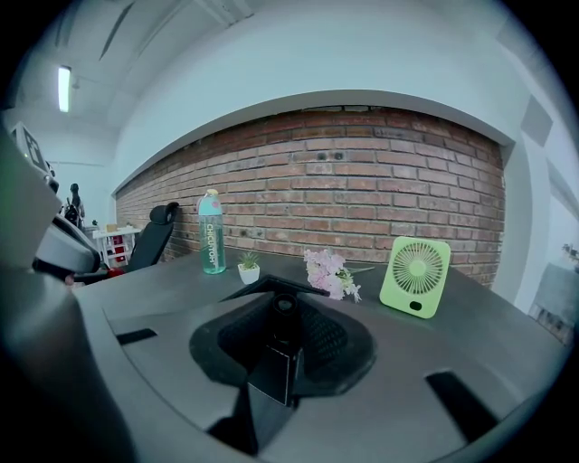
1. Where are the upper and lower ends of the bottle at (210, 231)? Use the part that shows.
(209, 189) and (214, 273)
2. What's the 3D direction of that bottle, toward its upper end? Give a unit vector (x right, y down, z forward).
x=0.00, y=-0.99, z=-0.12
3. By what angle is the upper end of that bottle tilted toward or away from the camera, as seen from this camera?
Toward the camera by 6 deg.
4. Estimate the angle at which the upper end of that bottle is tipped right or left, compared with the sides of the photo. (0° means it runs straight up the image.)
Left by 4 deg.
